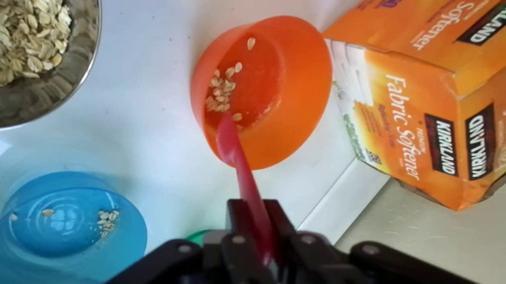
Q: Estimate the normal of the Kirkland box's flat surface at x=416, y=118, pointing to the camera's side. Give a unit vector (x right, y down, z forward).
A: (-0.69, 0.68, -0.23)
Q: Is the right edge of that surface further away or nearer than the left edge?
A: Nearer
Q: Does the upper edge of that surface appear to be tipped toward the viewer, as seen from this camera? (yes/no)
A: Yes
